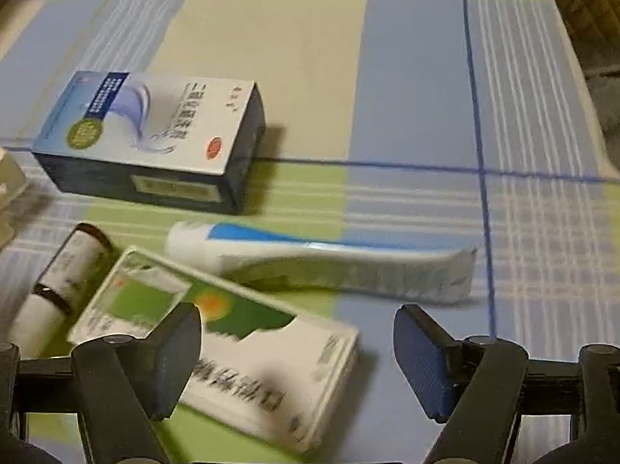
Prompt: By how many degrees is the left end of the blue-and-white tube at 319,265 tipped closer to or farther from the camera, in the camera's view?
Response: farther from the camera by 8 degrees

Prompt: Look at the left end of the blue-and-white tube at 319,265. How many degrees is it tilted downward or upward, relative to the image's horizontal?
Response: upward by 7 degrees

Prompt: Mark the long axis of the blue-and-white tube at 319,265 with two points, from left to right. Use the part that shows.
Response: 165,243 and 472,283

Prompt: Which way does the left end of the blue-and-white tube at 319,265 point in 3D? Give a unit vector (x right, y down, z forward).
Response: x=-0.98, y=-0.12, z=0.15

